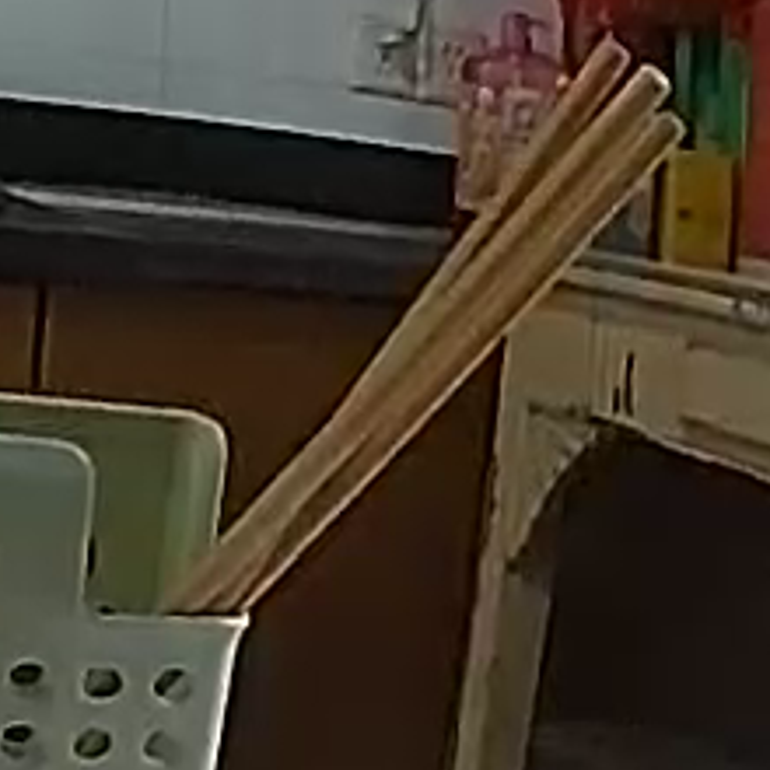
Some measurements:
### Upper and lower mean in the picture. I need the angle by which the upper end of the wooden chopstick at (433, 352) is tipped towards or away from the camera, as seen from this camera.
4 degrees towards

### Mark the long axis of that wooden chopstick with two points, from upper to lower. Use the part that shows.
(660, 75) and (195, 625)

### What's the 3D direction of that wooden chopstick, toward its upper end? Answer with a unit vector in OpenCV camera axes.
x=0.66, y=-0.74, z=-0.10

